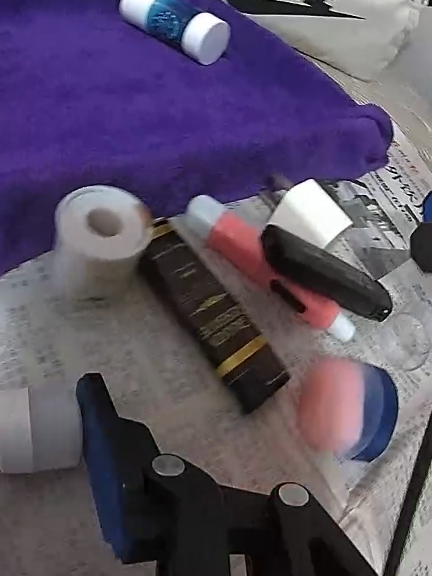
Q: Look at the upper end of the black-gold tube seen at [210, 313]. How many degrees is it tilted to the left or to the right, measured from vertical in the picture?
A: left by 39°
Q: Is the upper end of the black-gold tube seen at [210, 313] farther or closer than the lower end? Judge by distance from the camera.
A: farther
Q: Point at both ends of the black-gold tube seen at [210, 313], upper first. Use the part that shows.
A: [142, 234] and [274, 394]
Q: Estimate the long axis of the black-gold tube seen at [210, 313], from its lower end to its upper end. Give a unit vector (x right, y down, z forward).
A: (-0.65, -0.73, 0.20)
